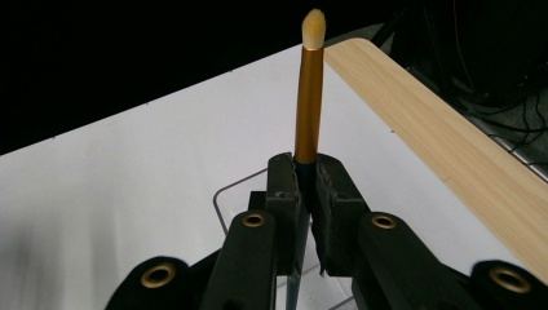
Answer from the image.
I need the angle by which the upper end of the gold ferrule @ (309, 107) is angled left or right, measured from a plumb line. Right by 5 degrees.
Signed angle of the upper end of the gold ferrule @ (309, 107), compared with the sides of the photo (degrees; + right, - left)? 5
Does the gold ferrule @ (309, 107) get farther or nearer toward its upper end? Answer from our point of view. Nearer.
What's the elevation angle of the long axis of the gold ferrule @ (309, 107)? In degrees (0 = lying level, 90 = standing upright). 59 degrees.
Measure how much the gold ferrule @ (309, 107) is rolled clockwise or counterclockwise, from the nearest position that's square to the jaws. Clockwise by 1 degree.
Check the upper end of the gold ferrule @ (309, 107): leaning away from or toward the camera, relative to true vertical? Away.
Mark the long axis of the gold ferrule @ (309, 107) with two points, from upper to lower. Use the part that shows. (314, 48) and (304, 163)
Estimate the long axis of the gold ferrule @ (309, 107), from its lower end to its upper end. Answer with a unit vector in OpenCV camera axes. (0.03, -0.90, -0.43)
